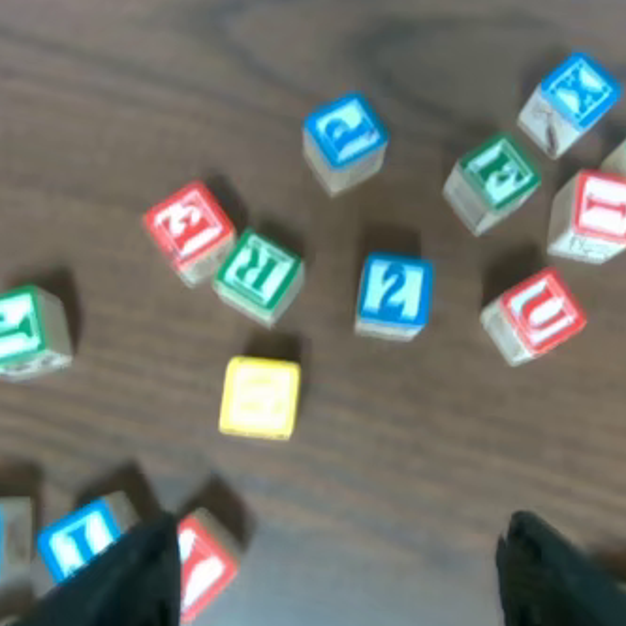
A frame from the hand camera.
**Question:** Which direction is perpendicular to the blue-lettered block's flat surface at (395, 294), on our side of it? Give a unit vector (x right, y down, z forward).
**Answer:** [0.00, -0.20, -0.98]

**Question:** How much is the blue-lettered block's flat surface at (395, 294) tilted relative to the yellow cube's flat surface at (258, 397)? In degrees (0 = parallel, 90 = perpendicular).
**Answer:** 2 degrees

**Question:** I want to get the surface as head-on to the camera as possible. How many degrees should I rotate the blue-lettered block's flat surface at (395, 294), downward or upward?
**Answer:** turn it down by 13 degrees

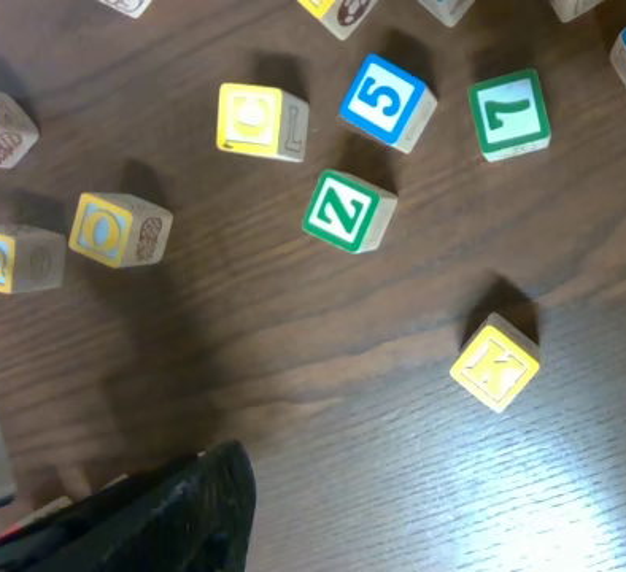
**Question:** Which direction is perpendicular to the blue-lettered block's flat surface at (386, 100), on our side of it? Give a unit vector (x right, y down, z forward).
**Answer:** [-0.41, 0.13, -0.90]

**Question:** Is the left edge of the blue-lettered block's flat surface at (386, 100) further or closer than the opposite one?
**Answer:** further

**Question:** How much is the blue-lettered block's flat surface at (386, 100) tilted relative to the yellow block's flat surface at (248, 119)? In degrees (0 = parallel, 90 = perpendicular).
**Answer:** 2 degrees

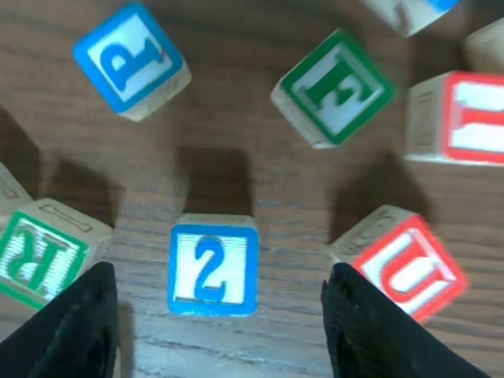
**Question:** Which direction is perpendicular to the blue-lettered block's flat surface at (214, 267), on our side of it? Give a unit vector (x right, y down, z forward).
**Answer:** [0.05, 0.07, -1.00]

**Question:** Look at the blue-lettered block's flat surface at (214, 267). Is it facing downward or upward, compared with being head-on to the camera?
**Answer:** down

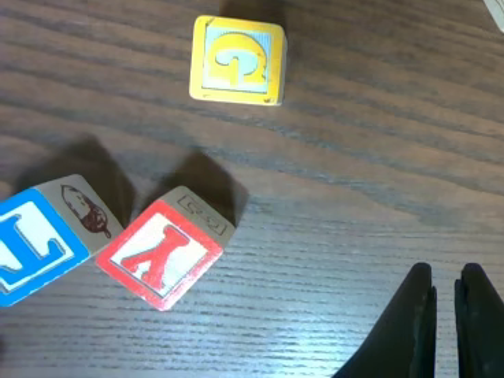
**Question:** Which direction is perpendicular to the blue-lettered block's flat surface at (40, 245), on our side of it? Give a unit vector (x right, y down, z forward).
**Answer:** [-0.07, 0.16, -0.99]

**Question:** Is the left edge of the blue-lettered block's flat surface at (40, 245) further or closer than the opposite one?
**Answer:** further

